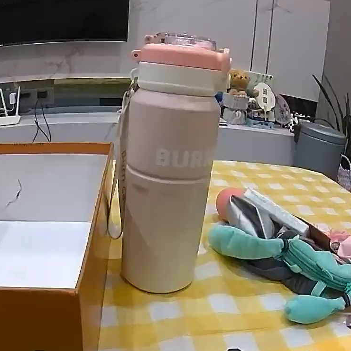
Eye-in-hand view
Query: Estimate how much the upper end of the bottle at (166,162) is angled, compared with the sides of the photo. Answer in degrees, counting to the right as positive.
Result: 5
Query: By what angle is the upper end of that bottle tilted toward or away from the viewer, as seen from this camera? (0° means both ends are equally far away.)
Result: toward by 18 deg
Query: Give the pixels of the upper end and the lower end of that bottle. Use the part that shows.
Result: (177,33) and (153,293)
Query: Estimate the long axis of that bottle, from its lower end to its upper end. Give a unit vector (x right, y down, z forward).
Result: (0.10, -0.95, -0.31)
